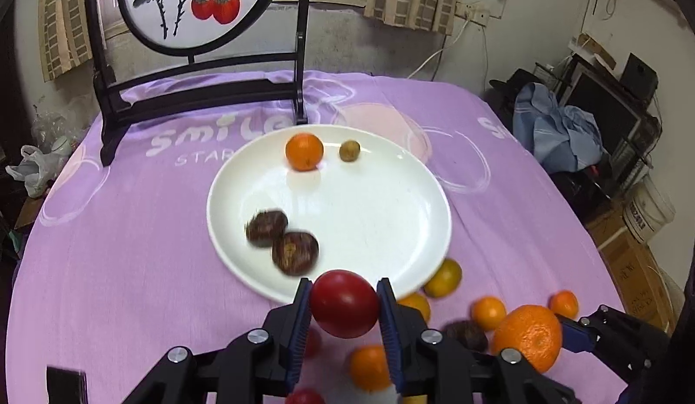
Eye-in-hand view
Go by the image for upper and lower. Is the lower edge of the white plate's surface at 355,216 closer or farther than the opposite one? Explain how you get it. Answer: Normal (right, down, forward): (0.13, -0.67, -0.73)
Result: closer
